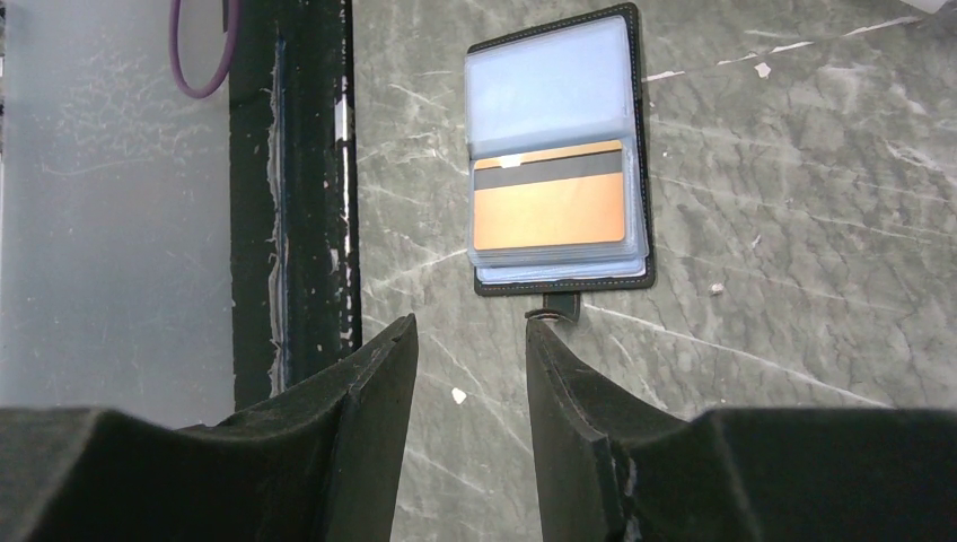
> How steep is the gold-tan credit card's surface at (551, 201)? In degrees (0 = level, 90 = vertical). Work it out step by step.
Normal (right, down, forward): x=-0.43, y=-0.11, z=-0.90
Up: x=-0.43, y=-0.05, z=-0.90
Result: 4 deg
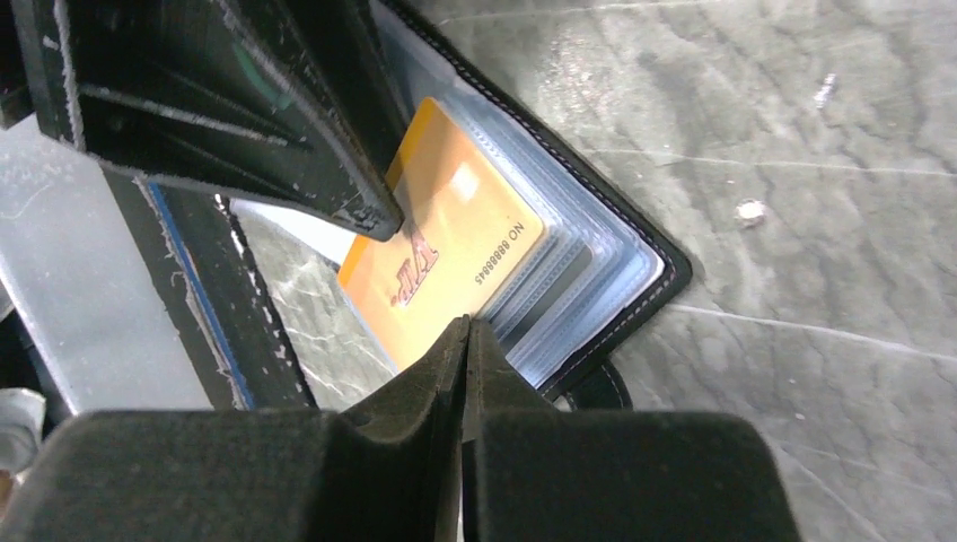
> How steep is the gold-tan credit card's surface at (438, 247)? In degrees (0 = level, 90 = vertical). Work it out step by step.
Normal (right, down, forward): x=-0.55, y=0.21, z=-0.81
Up: x=-0.56, y=0.32, z=-0.77
Result: 6 deg
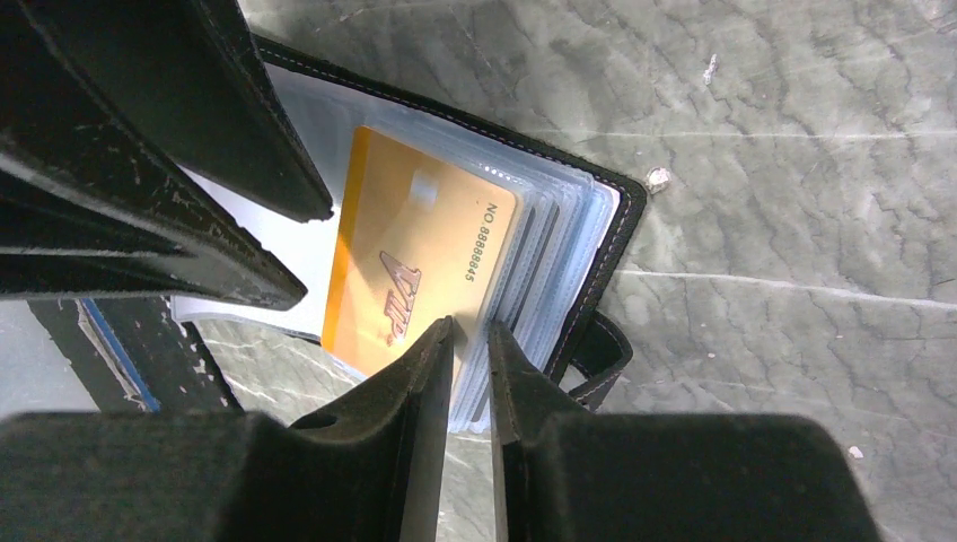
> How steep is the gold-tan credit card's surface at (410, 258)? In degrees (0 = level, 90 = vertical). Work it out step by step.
Normal (right, down, forward): x=-0.42, y=0.32, z=-0.85
Up: x=-0.38, y=0.36, z=-0.85
Result: 3 deg
